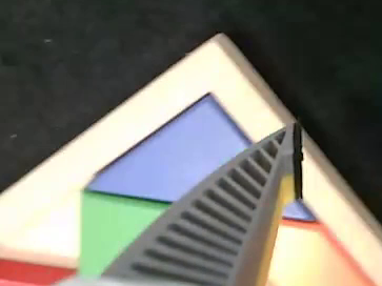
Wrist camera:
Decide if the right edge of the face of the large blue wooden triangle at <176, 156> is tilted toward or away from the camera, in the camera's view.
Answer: toward
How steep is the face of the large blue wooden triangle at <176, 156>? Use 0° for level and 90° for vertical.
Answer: 2°
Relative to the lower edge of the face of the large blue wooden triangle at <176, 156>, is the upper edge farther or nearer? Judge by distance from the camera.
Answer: nearer
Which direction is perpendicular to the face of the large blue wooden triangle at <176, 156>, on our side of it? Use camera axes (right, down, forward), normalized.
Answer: x=-0.28, y=0.50, z=-0.82
